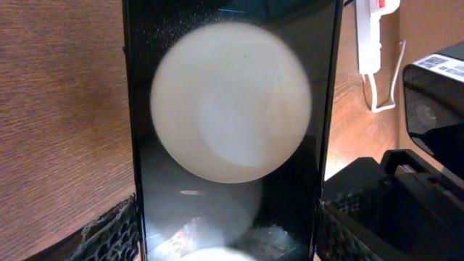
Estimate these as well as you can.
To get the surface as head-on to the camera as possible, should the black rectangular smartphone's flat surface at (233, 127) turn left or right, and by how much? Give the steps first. Normal (right, down, forward): (0.08, 0.22, -0.97)
Result: Turn it 5 deg left.
